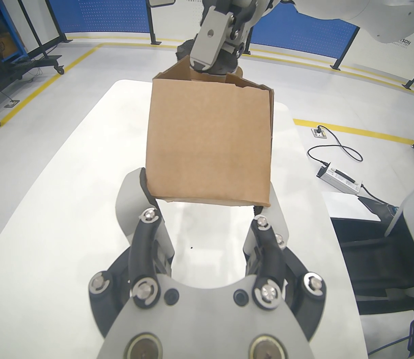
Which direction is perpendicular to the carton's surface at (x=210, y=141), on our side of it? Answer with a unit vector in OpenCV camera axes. (-0.01, -0.08, -1.00)
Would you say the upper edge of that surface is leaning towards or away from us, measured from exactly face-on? Away
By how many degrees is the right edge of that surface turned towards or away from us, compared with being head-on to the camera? 0 deg
